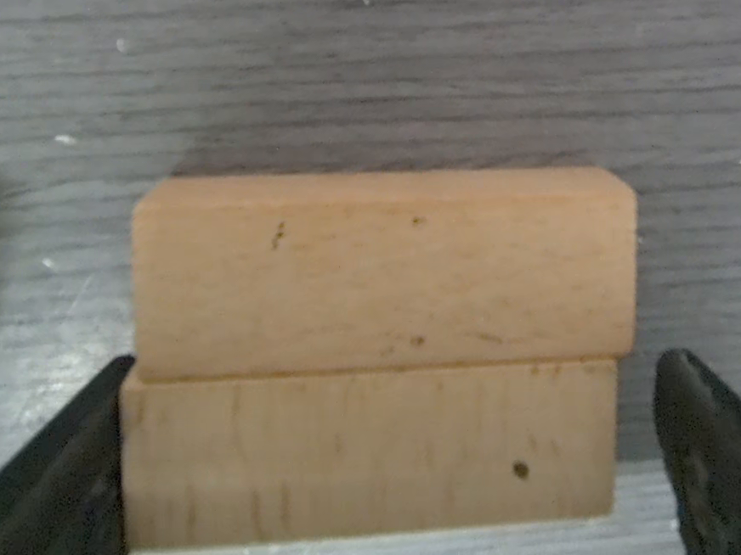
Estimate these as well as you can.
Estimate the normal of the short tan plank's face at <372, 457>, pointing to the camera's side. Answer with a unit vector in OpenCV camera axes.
x=0.01, y=0.37, z=-0.93

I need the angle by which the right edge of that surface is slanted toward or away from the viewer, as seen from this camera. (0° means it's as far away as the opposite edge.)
1 degree away

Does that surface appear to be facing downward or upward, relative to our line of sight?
down

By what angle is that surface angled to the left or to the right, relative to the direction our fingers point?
5 degrees right

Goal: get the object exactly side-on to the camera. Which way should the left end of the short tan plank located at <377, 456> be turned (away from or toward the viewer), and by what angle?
turn it 1 degree away from the viewer

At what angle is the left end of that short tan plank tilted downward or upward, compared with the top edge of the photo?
3 degrees down

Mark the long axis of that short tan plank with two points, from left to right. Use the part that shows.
<106, 471> and <629, 442>

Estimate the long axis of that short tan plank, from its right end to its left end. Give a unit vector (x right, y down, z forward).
x=-1.00, y=0.01, z=-0.01

